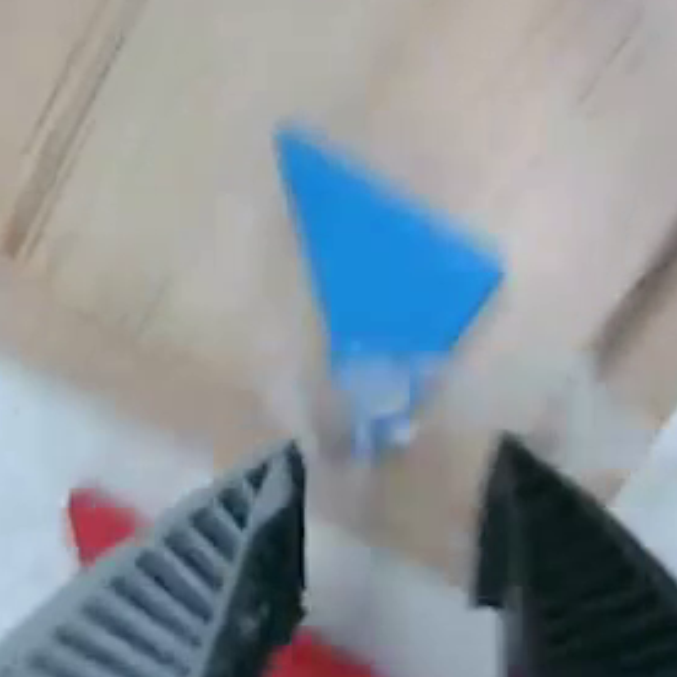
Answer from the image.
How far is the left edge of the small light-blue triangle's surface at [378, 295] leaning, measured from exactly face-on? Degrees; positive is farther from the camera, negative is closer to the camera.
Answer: 4
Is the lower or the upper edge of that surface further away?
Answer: lower
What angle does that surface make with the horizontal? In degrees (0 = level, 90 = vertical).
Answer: 1°
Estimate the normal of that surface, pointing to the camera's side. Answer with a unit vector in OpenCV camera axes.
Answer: (-0.10, 0.34, -0.94)
